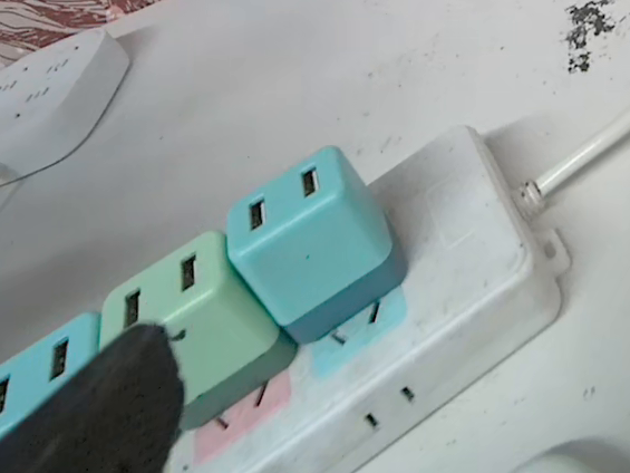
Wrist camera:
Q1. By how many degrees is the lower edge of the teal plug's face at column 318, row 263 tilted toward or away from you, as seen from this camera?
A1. away from me by 43 deg

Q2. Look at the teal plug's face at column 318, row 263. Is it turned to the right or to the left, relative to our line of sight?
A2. to the right

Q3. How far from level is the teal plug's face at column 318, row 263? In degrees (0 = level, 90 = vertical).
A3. 90 deg

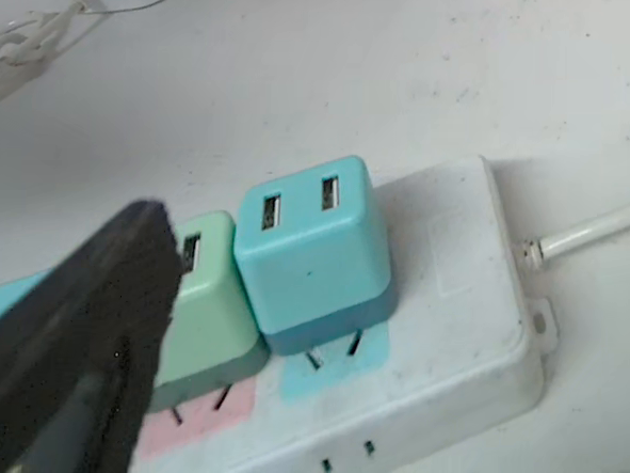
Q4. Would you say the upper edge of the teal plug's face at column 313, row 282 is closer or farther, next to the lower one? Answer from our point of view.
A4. closer

